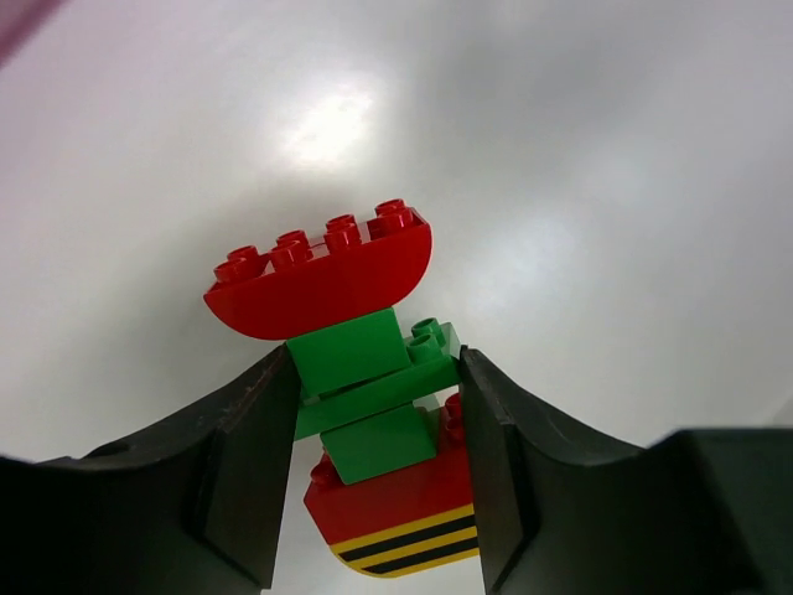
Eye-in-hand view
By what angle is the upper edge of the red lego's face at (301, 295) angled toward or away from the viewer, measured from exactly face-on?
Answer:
22° toward
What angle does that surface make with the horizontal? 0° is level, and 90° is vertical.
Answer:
12°
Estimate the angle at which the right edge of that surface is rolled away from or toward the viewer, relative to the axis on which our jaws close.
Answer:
4° away
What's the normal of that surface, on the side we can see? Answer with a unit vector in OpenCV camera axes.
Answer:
(0.07, 0.37, -0.93)
